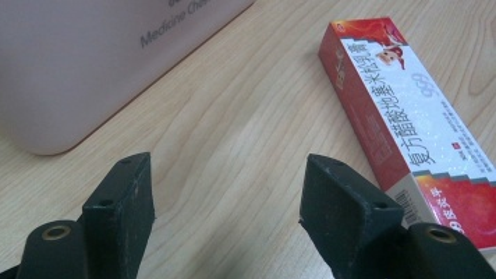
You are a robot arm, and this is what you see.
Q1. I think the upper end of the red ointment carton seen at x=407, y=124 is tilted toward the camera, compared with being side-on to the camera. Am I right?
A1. nope

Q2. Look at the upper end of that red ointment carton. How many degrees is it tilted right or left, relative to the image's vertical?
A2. 32 deg left

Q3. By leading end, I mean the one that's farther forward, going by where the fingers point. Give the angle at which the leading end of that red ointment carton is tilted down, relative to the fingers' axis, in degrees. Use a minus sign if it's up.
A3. -43

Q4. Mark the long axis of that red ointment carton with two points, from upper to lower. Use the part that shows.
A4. x=340, y=15 and x=486, y=251

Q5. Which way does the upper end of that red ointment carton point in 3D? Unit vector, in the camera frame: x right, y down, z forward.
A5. x=-0.23, y=-0.81, z=0.54

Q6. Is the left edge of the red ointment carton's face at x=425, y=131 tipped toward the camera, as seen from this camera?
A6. yep

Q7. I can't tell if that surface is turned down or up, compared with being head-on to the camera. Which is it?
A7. up

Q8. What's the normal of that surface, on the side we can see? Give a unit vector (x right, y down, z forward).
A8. x=0.13, y=-0.56, z=-0.82

